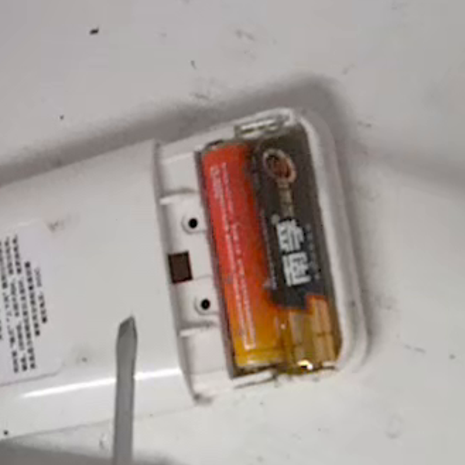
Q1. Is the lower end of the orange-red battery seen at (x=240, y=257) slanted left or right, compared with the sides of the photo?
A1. Right.

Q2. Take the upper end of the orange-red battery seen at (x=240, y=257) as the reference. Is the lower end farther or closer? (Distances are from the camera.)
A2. Closer.

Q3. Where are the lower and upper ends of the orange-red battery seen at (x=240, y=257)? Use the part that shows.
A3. (x=259, y=370) and (x=222, y=143)

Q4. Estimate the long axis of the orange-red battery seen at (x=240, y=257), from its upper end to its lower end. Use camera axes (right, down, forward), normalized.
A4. (0.17, 0.97, -0.18)

